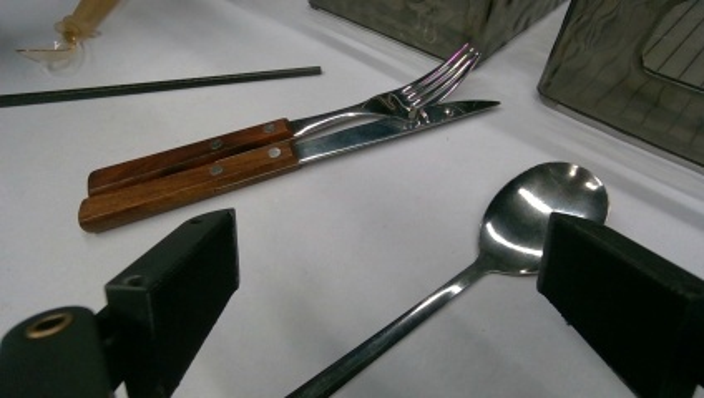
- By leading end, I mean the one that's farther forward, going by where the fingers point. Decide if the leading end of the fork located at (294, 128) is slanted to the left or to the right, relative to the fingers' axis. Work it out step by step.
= Ends: right (484, 79); left (83, 184)
Axis, left to right (right, down, forward): [0.94, -0.29, 0.19]
Fingers: [-0.01, -0.29, 0.96]
Result: to the right
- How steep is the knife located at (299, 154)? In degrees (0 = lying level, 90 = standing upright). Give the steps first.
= Ends: right (497, 99); left (77, 217)
Axis, left to right (right, down, forward): [0.94, -0.29, 0.18]
Up: [-0.08, -0.61, -0.79]
Result: 2°
